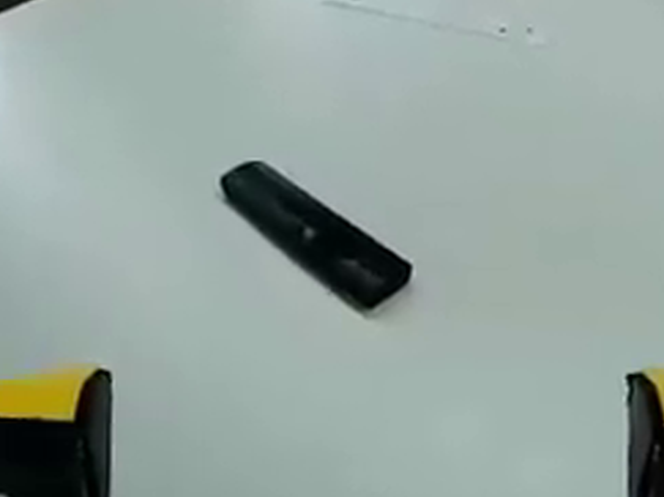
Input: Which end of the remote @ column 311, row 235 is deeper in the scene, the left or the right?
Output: Left.
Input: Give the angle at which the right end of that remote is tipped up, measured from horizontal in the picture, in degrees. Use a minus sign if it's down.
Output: -37
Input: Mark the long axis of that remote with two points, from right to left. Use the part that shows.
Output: column 397, row 298 and column 227, row 169
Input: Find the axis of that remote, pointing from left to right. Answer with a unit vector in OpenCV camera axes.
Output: x=0.66, y=0.50, z=-0.56
